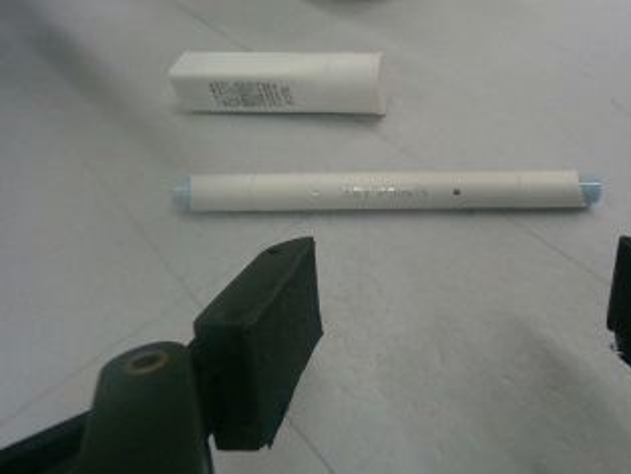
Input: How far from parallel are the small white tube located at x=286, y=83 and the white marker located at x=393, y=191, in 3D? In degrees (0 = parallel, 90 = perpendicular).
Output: 5°
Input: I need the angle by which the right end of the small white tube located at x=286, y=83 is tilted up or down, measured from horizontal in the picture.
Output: 0°
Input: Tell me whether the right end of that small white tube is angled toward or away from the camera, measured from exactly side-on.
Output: toward the camera
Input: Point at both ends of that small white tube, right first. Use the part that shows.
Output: x=388, y=84 and x=170, y=83
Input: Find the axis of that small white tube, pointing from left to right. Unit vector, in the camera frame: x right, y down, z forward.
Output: [0.94, 0.04, -0.33]
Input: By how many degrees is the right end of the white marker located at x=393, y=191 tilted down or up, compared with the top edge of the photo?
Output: up by 1°
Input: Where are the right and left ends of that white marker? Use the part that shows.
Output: x=600, y=189 and x=173, y=194
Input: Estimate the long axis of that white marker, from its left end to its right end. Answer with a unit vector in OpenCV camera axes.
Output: [0.97, -0.01, -0.25]
